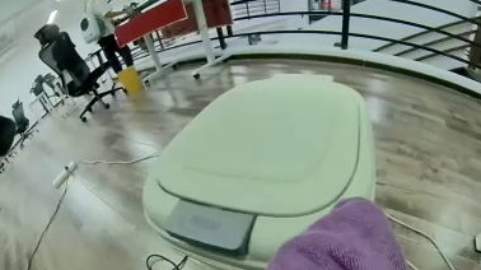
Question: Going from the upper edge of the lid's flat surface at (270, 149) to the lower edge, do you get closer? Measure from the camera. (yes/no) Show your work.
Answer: Normal (right, down, forward): [-0.23, -0.82, -0.52]
Result: yes

